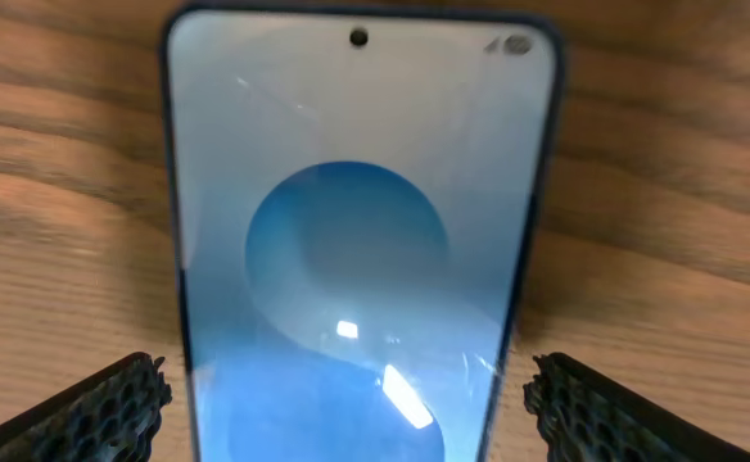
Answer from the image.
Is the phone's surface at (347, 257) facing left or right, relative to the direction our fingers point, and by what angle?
0 deg
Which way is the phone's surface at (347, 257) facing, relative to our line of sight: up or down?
down
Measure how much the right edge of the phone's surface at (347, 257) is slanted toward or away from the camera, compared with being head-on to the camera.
0 deg
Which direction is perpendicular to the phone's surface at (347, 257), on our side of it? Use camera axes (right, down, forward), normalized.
(0.07, 0.28, -0.96)
